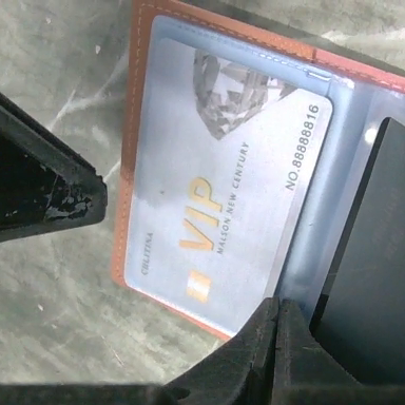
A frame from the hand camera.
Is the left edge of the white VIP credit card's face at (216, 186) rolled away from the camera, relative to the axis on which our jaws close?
Yes
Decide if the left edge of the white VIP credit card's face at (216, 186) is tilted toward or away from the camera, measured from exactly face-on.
Away
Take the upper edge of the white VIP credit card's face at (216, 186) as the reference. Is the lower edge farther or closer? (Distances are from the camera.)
Farther
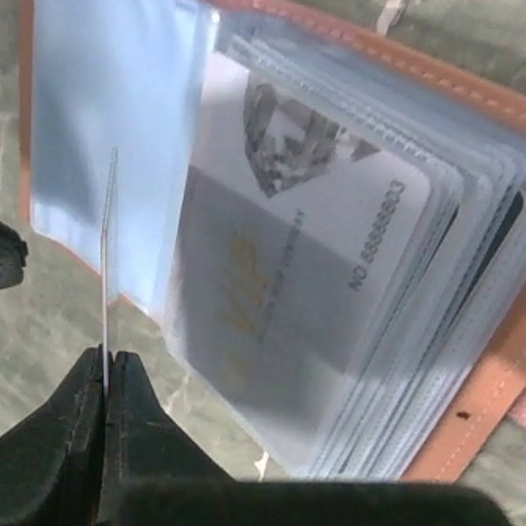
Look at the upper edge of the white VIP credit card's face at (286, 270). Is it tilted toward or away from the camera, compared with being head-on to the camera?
Toward
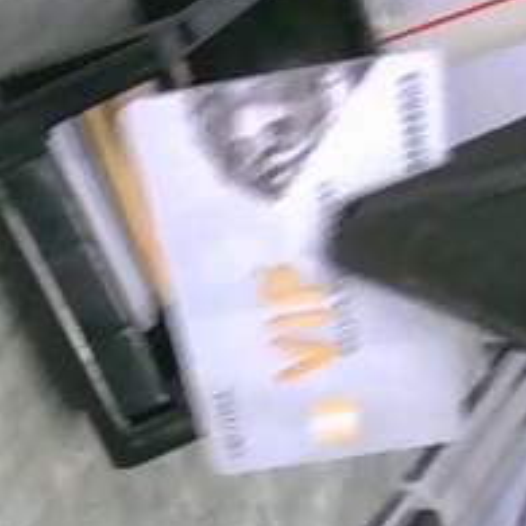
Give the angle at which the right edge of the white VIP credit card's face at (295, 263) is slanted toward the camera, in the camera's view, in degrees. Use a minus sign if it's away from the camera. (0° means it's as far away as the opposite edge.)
-2
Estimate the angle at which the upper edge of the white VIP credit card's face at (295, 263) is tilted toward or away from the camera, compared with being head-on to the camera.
Toward by 22 degrees
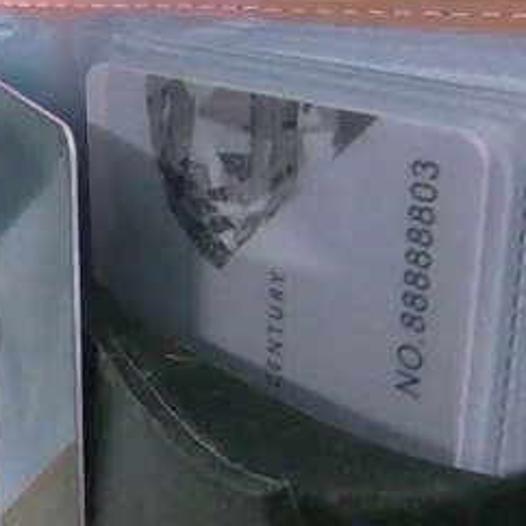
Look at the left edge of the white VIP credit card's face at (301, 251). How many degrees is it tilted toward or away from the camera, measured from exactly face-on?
Away by 33 degrees
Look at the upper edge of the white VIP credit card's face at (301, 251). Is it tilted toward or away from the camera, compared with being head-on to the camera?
Toward
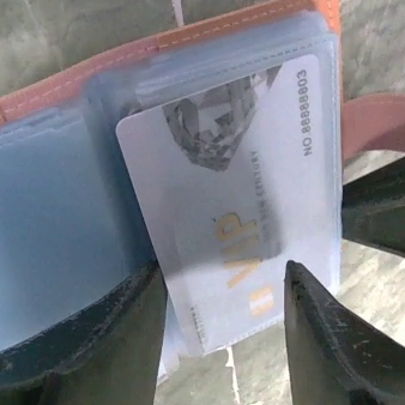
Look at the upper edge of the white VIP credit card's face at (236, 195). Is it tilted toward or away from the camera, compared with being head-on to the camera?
Toward
